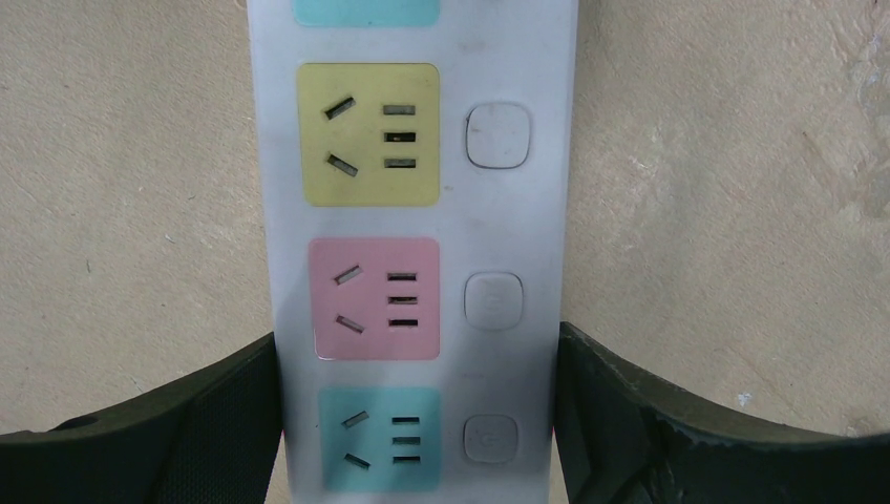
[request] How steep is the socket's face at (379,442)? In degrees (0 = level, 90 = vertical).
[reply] 2 deg
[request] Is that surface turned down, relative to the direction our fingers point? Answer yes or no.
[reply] No
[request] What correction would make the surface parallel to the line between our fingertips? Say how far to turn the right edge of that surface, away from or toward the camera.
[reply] 0 deg
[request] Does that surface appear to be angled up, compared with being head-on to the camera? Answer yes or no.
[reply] No
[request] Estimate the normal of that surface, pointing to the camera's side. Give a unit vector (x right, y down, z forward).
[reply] x=0.00, y=0.18, z=-0.98
